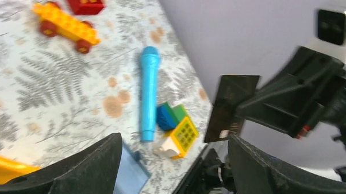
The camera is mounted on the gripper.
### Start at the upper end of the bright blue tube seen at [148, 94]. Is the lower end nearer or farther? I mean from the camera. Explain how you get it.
Ends: lower [148, 142]; upper [149, 46]
Axis, upper to lower (right, down, forward): (0.02, 0.92, -0.39)
Result: Nearer

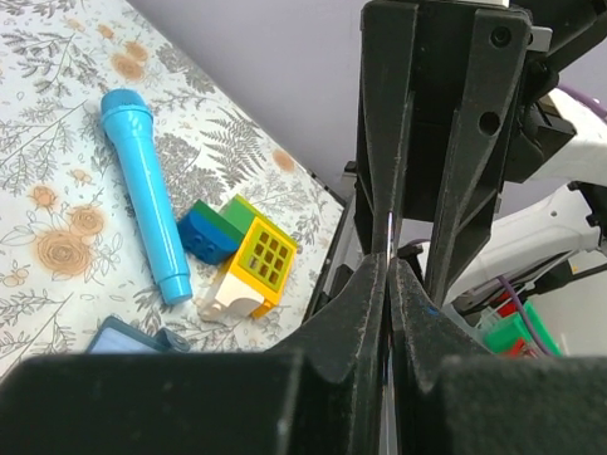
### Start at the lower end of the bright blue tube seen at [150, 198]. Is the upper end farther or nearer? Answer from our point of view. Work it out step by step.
Ends: upper [118, 89]; lower [180, 302]
Axis, lower to upper (right, down, forward): (-0.34, -0.89, 0.29)
Result: Farther

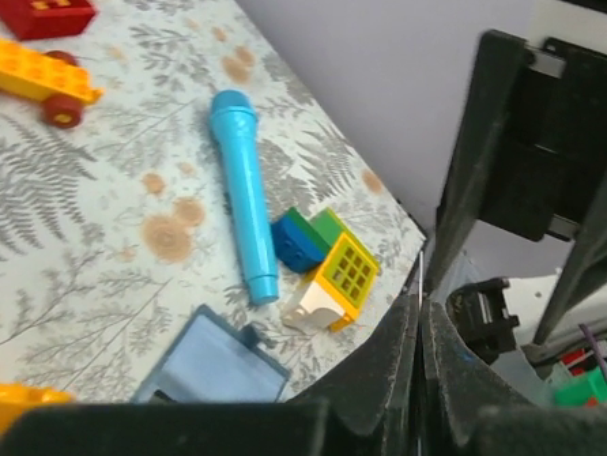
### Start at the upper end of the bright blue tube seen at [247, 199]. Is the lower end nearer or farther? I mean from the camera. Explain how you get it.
Ends: lower [265, 303]; upper [229, 90]
Axis, upper to lower (right, down, forward): (0.18, 0.90, -0.39)
Result: Nearer

